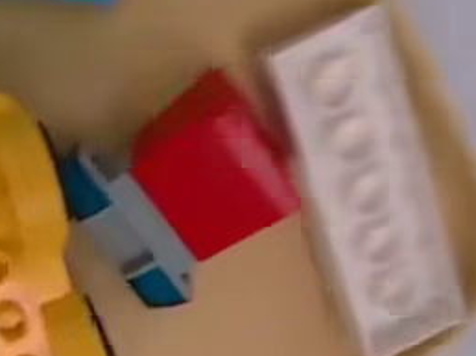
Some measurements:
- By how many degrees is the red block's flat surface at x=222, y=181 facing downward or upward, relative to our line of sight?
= Down by 23°.
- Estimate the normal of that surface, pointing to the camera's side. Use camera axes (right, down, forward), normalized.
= x=0.09, y=0.38, z=-0.92
